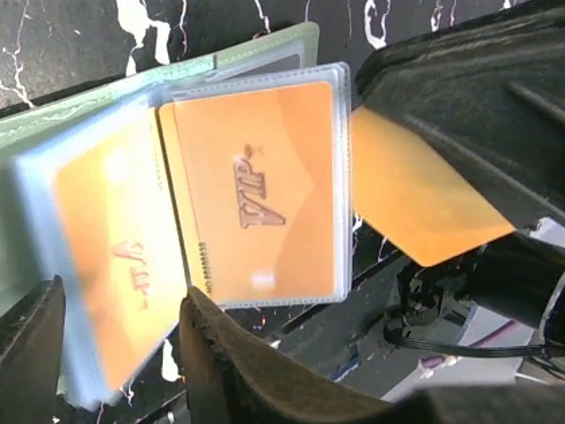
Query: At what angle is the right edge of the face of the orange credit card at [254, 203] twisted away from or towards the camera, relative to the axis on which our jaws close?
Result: towards by 18°
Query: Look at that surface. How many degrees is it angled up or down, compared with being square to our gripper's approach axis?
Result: up by 17°
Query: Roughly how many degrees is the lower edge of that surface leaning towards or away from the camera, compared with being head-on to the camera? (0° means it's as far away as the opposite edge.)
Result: away by 28°
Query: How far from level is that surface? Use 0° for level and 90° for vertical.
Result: 54°
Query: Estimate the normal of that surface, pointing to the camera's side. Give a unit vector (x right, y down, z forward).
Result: (-0.08, 0.48, -0.87)
